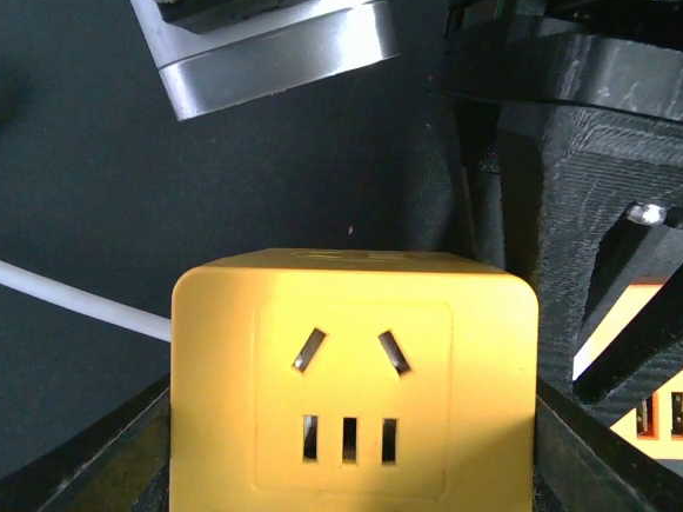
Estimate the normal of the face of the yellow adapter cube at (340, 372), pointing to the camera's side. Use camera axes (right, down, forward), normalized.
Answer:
(-0.04, 0.02, -1.00)
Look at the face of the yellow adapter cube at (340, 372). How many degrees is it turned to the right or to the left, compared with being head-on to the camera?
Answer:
To the left by 3°.
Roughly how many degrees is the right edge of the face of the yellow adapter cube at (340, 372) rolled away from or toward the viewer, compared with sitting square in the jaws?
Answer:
Toward the viewer by 1°.
